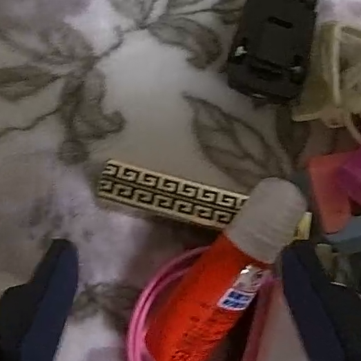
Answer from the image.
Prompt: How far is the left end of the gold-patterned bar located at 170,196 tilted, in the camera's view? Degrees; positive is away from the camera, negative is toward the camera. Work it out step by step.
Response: Ends: left 98,176; right 243,215
Axis, right to left (right, down, forward): [-0.96, -0.26, -0.09]
Result: -5

